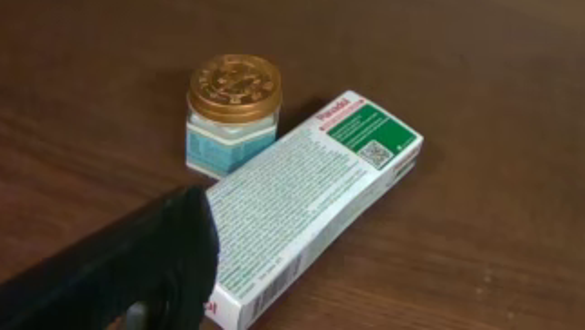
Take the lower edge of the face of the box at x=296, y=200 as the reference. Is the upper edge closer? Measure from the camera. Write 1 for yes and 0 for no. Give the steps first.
Normal (right, down, forward): [0.09, -0.66, -0.75]
Result: 0
